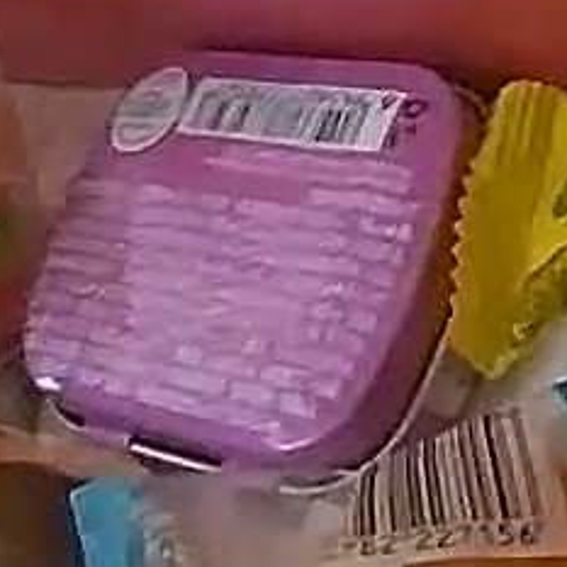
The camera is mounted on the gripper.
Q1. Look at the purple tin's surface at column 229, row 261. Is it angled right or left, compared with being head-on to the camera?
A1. Left.

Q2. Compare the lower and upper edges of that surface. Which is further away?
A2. The upper edge.

